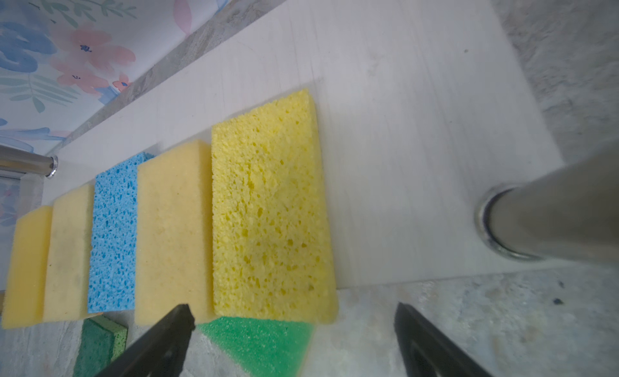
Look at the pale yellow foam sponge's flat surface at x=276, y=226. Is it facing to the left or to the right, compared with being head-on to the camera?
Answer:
left
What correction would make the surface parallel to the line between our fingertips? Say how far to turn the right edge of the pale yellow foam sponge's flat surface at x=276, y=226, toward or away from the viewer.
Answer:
turn it 25° away from the viewer
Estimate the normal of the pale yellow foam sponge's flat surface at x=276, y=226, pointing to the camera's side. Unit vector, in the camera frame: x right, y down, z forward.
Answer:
(-0.34, -0.16, -0.93)
